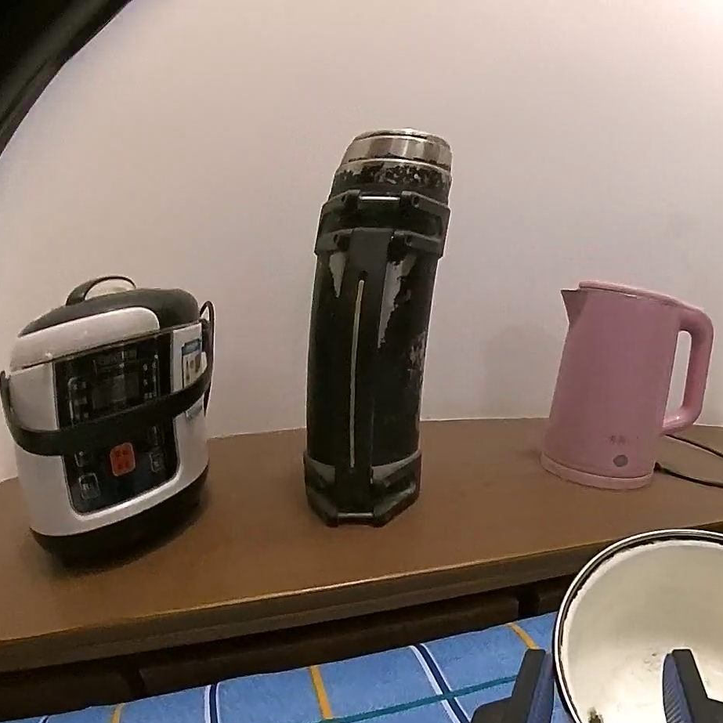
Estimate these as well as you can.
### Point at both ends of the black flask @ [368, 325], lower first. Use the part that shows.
[360, 524] and [406, 130]

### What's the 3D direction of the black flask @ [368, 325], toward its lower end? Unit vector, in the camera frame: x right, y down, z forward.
[-0.05, 0.99, 0.11]

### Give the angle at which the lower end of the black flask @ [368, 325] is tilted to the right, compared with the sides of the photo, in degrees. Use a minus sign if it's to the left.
-7

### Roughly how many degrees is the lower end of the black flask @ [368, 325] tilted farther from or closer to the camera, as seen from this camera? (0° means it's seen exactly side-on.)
3° farther from the camera

